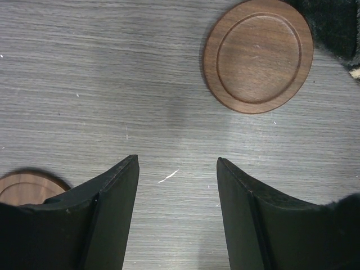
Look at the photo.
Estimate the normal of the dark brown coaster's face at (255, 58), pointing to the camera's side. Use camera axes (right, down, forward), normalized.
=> [0.02, 0.34, -0.94]
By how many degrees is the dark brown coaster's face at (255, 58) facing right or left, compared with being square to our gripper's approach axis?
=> right by 1 deg
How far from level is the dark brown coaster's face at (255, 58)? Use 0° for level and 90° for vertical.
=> 2 deg
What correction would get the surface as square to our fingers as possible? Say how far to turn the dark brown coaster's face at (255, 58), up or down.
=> turn it down by 30 deg
